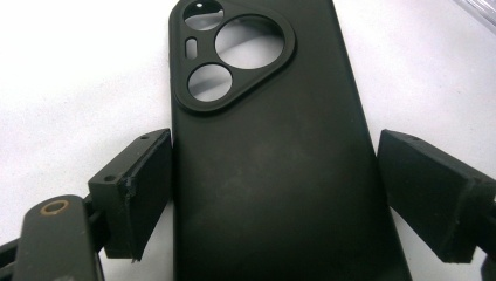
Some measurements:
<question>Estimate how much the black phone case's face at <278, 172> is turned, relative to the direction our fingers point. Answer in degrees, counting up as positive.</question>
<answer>35</answer>
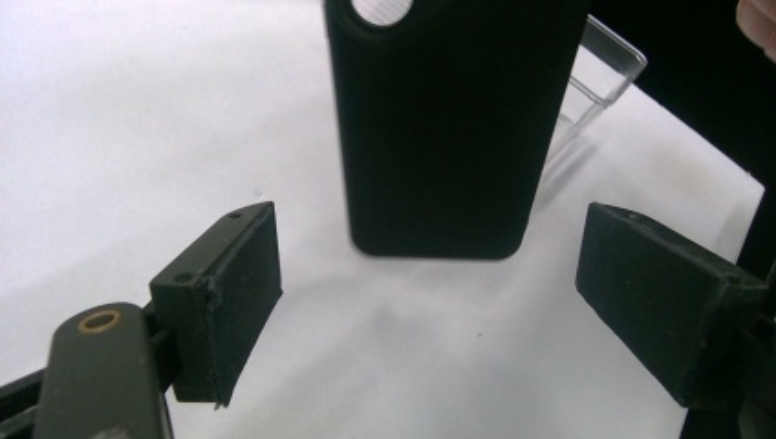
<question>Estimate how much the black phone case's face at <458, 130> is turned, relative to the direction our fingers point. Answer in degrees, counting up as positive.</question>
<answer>-20</answer>
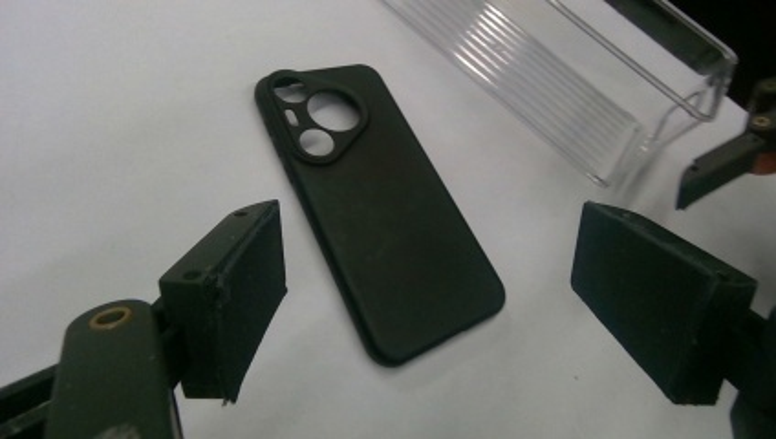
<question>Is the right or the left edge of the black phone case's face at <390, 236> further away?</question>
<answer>right</answer>
